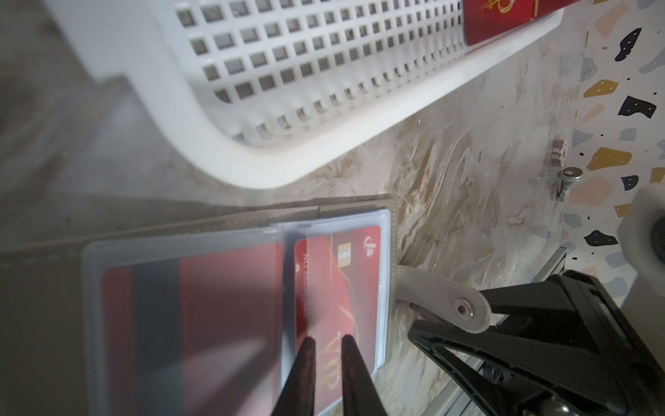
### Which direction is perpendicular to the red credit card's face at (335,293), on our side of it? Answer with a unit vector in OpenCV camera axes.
[0.62, 0.03, -0.78]

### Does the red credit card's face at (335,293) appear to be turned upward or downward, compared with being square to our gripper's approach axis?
Upward.

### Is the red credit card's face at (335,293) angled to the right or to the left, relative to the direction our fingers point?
To the right.

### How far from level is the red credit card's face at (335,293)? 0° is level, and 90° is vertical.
5°.

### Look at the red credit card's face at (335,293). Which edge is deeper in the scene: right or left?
The right edge.

